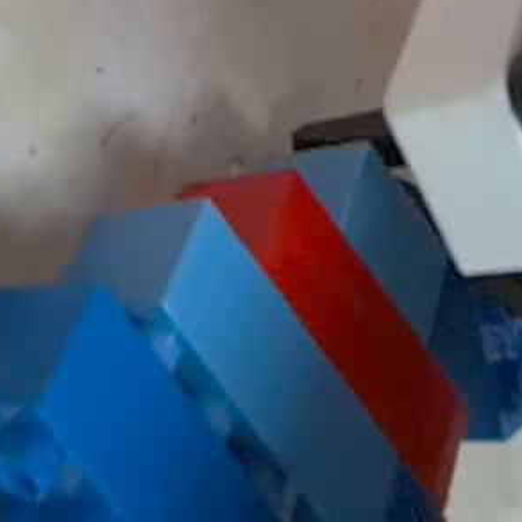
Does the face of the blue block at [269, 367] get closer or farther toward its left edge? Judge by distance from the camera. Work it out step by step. Normal (right, down, forward): (0.73, -0.05, -0.68)
Result: closer
